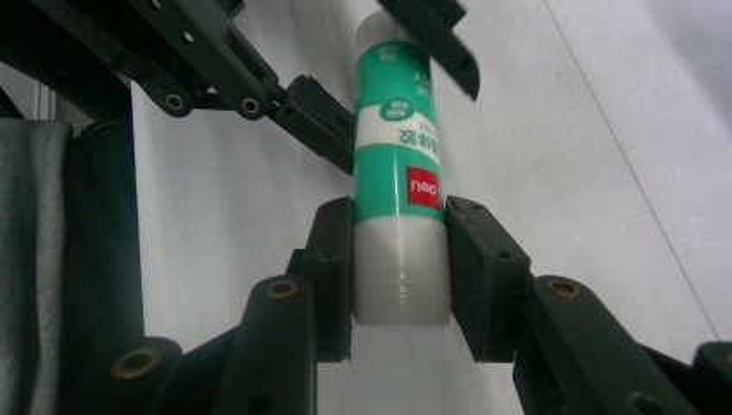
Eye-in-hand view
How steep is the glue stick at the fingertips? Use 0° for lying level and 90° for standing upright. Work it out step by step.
Ends: upper (394, 11); lower (403, 325)
Axis, lower to upper (right, down, forward): (0.00, -0.96, 0.29)
Up: (-0.21, -0.25, -0.94)
Result: 2 deg

